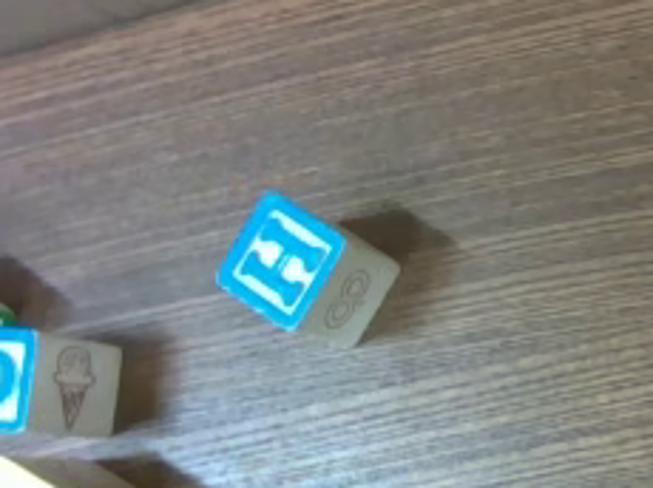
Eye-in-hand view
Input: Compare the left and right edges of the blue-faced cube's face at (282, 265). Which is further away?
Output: The left edge
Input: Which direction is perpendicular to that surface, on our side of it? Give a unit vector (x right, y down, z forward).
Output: (-0.54, -0.24, -0.81)
